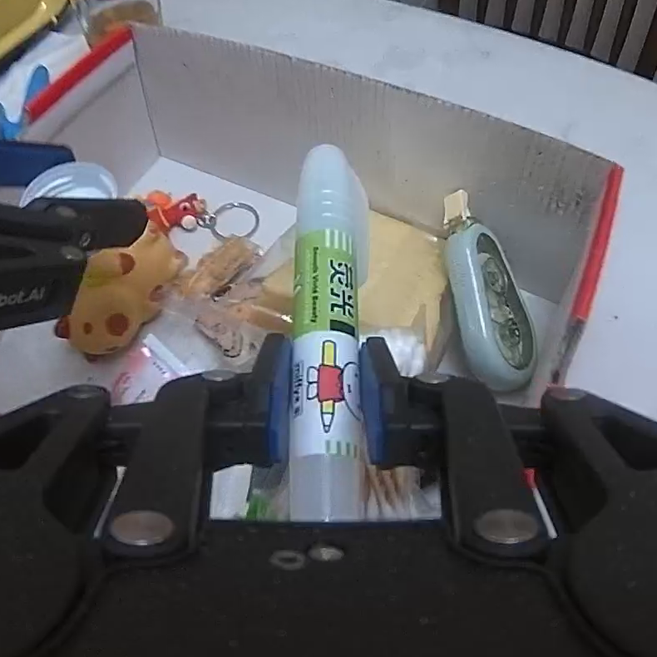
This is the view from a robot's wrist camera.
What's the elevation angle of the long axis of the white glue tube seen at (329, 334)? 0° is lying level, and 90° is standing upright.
6°
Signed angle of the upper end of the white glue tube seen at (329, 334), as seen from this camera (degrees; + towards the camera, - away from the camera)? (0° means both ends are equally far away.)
-40
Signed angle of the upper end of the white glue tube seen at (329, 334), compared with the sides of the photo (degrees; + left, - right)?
-2
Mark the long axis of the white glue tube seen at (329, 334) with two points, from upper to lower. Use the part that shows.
(335, 145) and (321, 521)
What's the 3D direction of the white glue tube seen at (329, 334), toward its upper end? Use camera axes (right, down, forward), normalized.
x=0.03, y=-0.80, z=0.60
